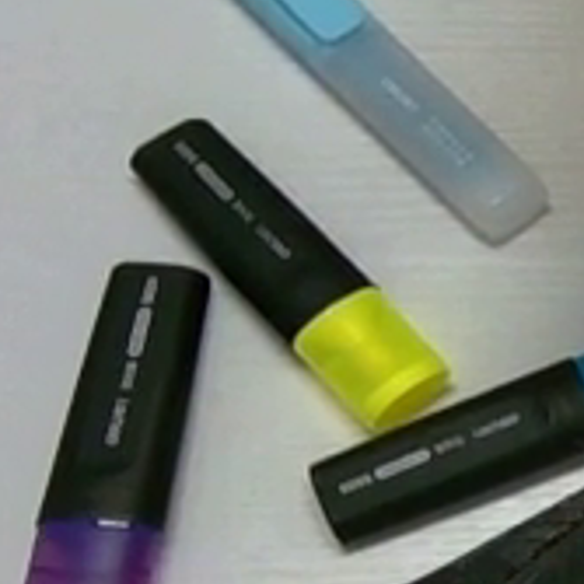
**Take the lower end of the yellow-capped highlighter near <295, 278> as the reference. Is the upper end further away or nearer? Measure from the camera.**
Further away.

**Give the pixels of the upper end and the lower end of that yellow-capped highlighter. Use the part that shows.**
<157, 135> and <423, 409>

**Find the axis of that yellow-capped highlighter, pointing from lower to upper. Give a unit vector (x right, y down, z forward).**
x=-0.58, y=-0.67, z=0.47

